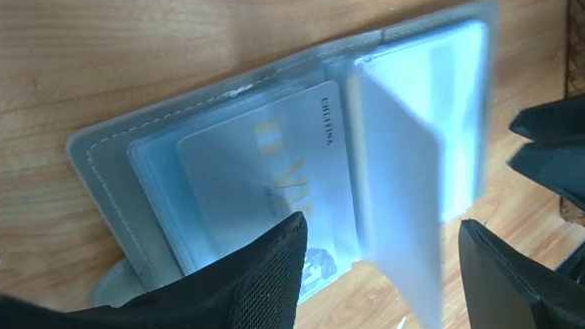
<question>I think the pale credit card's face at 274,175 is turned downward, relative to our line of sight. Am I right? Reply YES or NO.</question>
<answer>YES</answer>
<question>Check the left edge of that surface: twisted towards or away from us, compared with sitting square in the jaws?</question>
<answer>Towards us</answer>
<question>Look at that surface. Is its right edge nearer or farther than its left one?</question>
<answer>Farther</answer>
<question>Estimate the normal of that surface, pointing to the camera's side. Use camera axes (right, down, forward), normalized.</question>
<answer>[0.52, 0.39, -0.76]</answer>
